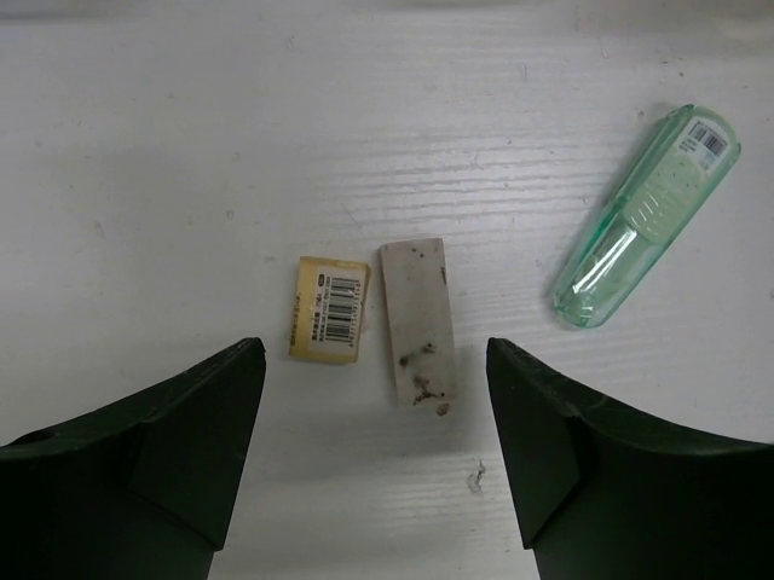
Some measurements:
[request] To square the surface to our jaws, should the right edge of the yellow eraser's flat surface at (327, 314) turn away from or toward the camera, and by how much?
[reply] Turn it toward the camera by 3 degrees.
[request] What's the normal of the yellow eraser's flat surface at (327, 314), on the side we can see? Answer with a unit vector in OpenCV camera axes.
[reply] (0.04, -0.03, -1.00)
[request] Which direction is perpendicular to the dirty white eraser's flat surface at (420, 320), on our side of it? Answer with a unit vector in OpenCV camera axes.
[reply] (0.05, -0.01, -1.00)
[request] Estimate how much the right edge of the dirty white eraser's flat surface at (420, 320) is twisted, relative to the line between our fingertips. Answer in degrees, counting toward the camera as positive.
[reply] -3
